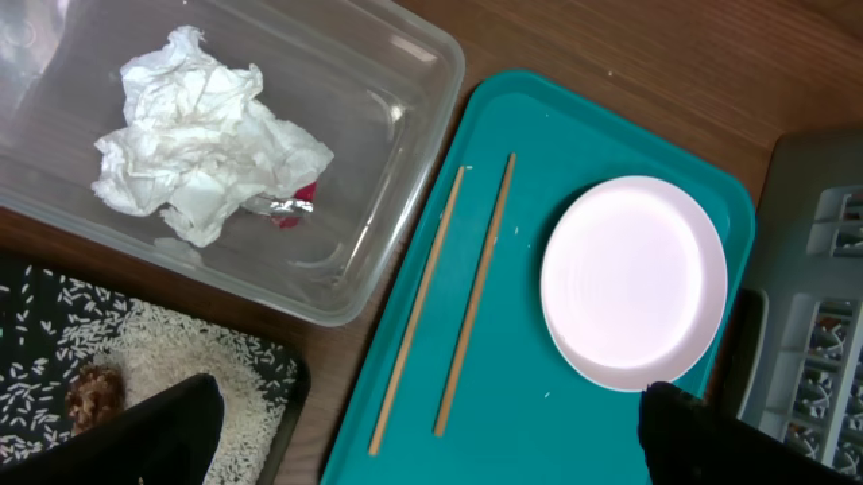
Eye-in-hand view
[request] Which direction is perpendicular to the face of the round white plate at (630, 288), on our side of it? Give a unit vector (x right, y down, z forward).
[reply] x=0.21, y=-0.01, z=-0.98
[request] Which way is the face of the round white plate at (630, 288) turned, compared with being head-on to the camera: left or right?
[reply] right
